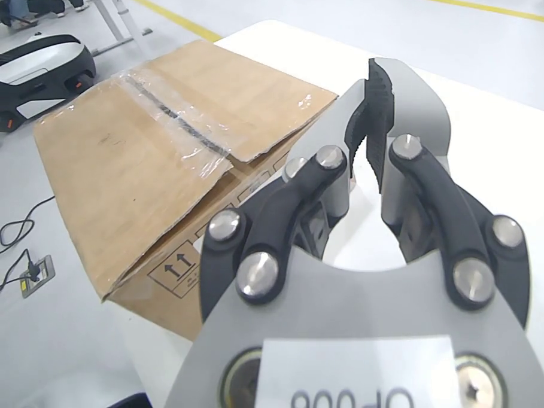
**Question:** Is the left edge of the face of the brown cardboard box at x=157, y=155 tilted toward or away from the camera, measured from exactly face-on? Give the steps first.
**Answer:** Normal (right, down, forward): x=-0.35, y=-0.52, z=-0.78
Result: away from the camera

